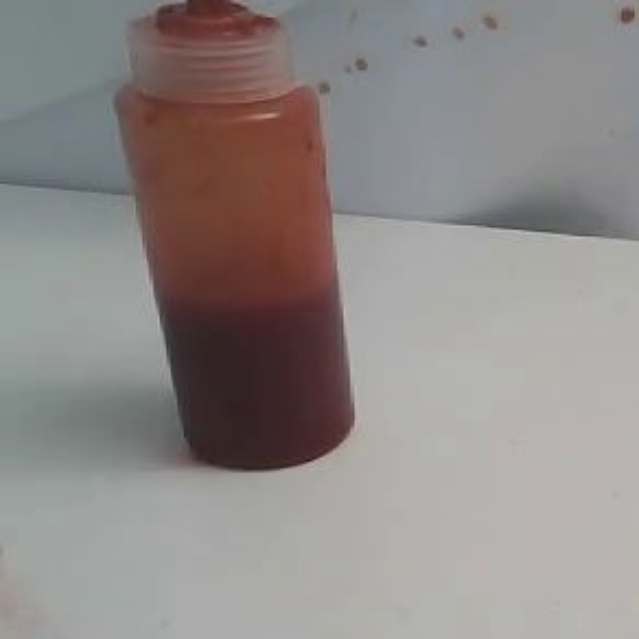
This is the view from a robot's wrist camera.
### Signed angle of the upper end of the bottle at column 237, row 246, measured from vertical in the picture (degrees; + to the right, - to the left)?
-8

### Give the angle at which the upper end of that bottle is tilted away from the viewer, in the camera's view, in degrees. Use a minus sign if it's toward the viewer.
-22

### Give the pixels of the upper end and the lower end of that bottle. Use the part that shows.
column 201, row 0 and column 269, row 468

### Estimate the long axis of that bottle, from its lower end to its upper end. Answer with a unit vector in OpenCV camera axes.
[-0.07, -0.91, -0.41]

